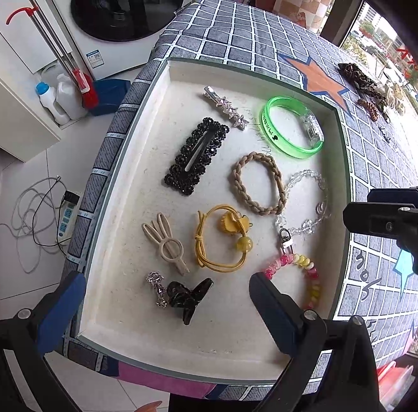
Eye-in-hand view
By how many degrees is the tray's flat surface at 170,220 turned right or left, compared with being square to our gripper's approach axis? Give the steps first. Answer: Normal (right, down, forward): (0.11, -0.22, -0.97)
Fingers: (-0.22, -0.21, 0.95)
Result: Left by 8 degrees.
